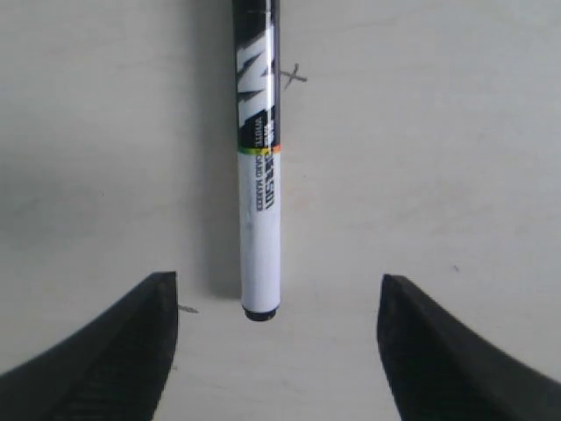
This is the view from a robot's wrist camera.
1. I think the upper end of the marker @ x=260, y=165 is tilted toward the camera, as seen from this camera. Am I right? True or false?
True
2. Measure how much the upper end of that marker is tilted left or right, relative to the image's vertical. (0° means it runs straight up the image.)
Left by 1°
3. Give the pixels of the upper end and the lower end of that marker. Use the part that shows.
x=256, y=0 and x=263, y=321
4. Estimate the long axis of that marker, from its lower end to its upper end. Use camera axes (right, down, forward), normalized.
x=0.00, y=-0.92, z=-0.38
